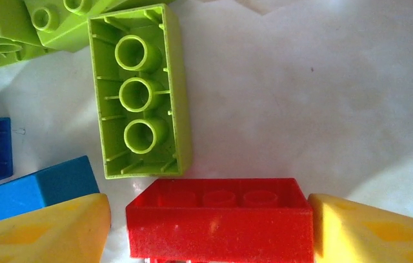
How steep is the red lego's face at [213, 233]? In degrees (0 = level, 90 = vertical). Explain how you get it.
Normal (right, down, forward): x=-0.15, y=0.06, z=-0.99
Up: x=-0.17, y=0.14, z=-0.98
Result: 5 degrees
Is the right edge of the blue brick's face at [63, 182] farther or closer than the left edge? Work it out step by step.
Normal (right, down, forward): x=0.94, y=-0.27, z=-0.22
Result: farther
